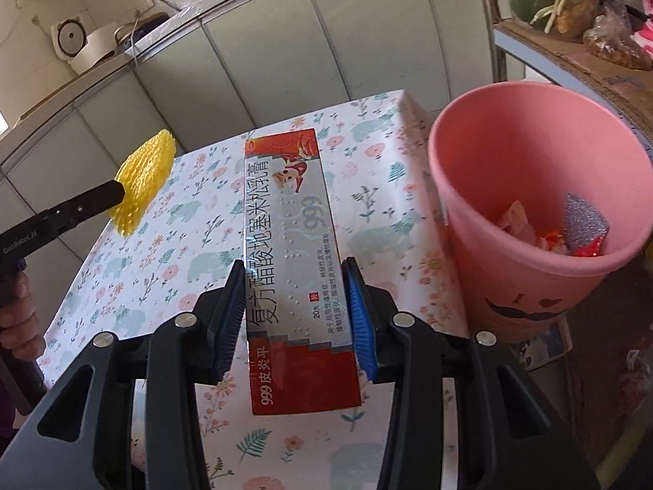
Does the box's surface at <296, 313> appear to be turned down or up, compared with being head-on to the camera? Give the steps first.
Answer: Normal (right, down, forward): [-0.02, -0.42, -0.91]
Result: up
